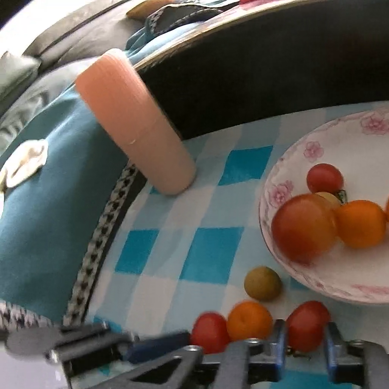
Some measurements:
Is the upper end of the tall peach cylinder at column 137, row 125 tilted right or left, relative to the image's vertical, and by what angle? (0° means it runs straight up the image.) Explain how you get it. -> Ends: upper column 96, row 59; lower column 182, row 191
Result: 33 deg left
